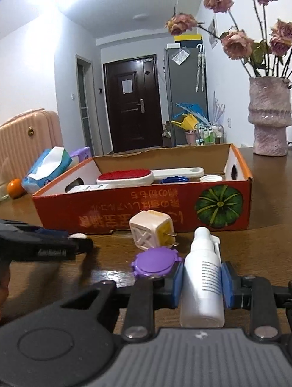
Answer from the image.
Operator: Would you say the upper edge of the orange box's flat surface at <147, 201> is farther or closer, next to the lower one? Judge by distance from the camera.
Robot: Closer.
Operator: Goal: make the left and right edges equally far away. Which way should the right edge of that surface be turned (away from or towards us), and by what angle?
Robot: Turn it away from us by 15 deg.
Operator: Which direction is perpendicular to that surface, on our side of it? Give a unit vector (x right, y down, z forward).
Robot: [-0.24, 0.44, -0.86]
